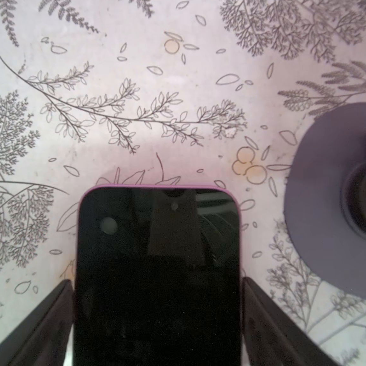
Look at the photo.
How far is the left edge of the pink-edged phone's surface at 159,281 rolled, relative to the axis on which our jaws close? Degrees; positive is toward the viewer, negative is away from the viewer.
-3
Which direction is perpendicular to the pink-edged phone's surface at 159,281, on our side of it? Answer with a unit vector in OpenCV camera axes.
(0.09, -0.03, -1.00)
